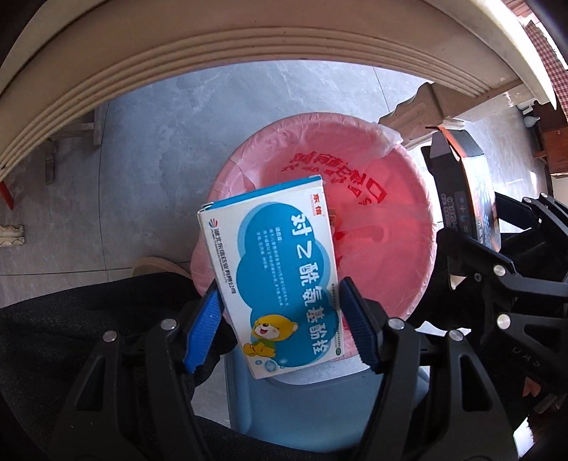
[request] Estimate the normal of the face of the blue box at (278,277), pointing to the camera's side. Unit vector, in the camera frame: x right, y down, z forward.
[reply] x=0.17, y=0.18, z=-0.97
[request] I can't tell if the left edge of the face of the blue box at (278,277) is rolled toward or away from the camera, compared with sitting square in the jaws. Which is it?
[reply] toward the camera
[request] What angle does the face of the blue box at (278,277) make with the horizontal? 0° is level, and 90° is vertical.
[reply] 9°
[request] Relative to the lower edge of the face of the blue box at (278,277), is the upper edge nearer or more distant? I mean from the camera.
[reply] nearer
